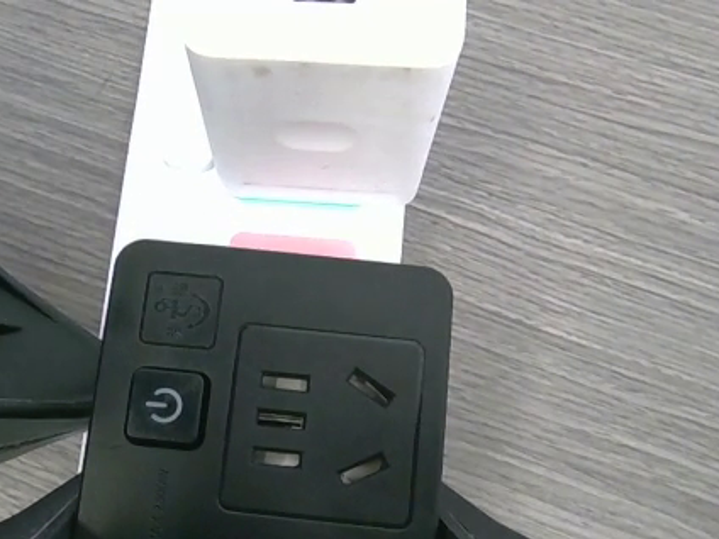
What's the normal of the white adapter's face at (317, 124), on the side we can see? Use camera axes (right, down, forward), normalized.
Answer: [-0.07, 0.92, -0.37]
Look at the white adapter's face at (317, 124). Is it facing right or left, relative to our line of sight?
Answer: left
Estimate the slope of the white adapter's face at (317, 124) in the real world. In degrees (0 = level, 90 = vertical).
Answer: 90°
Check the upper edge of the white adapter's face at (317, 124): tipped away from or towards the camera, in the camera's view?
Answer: towards
